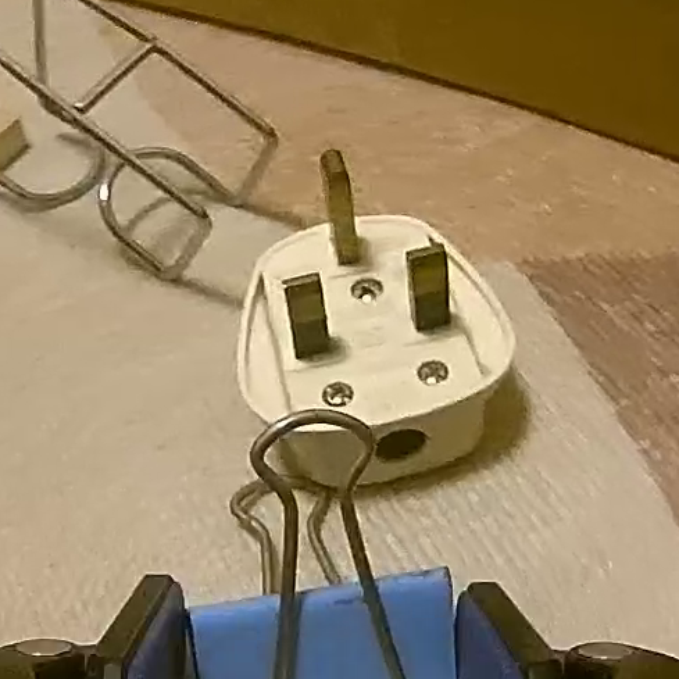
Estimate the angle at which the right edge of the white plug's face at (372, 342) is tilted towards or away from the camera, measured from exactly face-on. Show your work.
Normal (right, down, forward): x=-0.14, y=-0.60, z=-0.79
Result: 8° towards the camera
